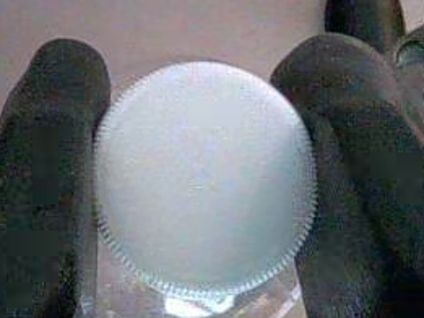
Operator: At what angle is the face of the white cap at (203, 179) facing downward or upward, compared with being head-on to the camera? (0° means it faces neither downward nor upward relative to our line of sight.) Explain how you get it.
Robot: Normal (right, down, forward): (0.05, -0.07, -1.00)
Result: up by 2 deg
